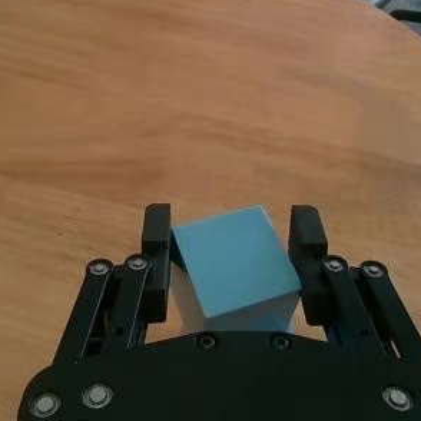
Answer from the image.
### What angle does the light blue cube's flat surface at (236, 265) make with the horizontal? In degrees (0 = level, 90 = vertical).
7 deg

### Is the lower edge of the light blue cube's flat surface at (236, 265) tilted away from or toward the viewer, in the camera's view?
Toward

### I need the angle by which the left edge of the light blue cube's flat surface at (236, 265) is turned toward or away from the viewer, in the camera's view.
Toward by 4 deg

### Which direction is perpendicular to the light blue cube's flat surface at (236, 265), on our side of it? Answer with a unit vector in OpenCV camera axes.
(0.02, -0.59, -0.81)

